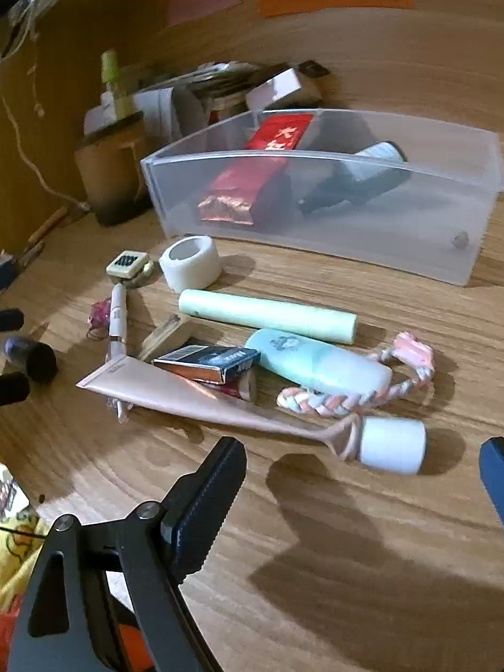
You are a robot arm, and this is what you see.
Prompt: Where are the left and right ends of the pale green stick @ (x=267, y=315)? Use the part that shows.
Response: (x=178, y=301) and (x=356, y=329)

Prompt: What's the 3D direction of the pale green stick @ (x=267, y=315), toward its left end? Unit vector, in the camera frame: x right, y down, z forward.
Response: x=-0.87, y=-0.16, z=0.47

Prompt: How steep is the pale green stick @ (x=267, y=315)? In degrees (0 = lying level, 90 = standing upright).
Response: 1 deg.

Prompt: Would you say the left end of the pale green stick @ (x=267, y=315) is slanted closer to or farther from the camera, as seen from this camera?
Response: Farther.

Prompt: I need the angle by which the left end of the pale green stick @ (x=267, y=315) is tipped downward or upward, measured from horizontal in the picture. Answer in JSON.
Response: {"direction": "up", "degrees": 9}

